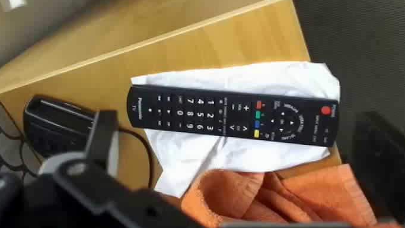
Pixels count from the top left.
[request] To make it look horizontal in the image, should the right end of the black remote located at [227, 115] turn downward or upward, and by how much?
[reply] turn it 7° up
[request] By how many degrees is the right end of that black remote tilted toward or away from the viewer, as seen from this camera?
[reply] 6° toward
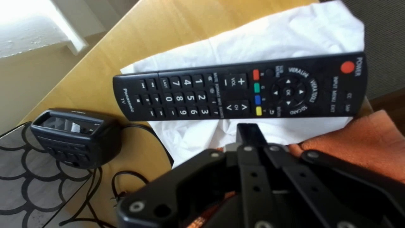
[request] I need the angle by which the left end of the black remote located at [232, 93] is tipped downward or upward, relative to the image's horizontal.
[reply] 3° down
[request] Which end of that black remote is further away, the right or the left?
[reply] left
